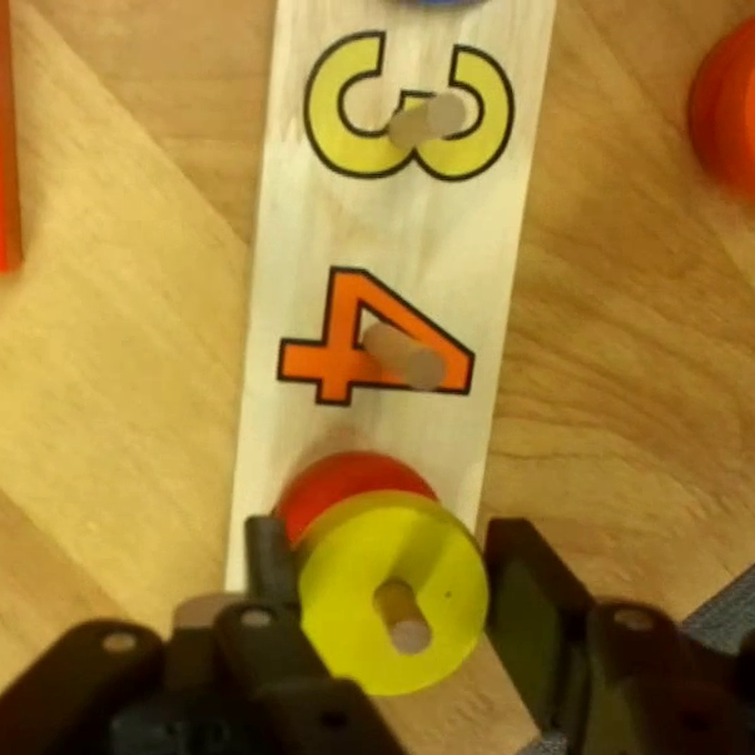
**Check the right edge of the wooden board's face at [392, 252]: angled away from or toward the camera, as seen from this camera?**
away

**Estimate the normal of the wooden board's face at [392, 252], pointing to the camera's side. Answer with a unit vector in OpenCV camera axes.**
x=0.23, y=0.16, z=-0.96

